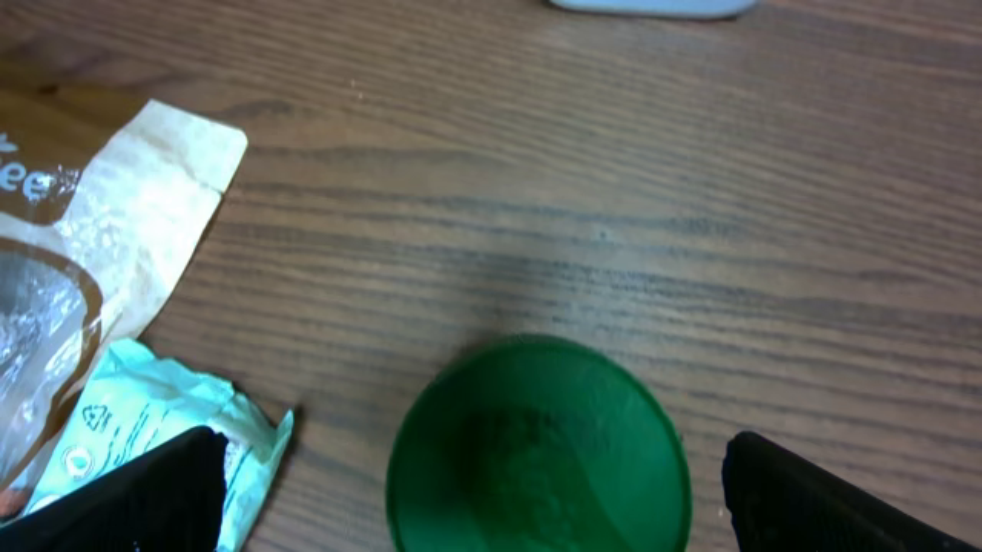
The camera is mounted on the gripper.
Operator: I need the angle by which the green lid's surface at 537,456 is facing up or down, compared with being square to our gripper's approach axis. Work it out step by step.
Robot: Normal (right, down, forward): (-0.02, -0.11, -0.99)
Fingers: (0.00, -0.42, 0.91)
Result: up by 31°
